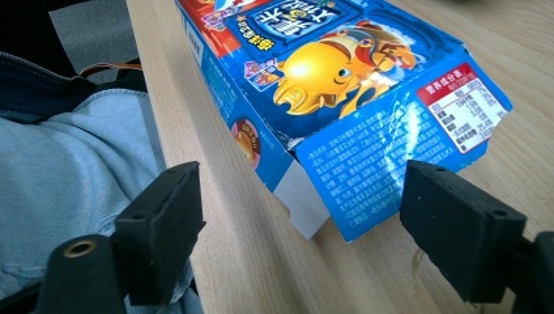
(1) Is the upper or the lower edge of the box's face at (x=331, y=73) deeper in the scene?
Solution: upper
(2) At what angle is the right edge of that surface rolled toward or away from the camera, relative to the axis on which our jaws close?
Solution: 11 degrees toward
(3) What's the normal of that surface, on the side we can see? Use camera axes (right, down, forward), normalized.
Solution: [-0.18, -0.49, -0.85]
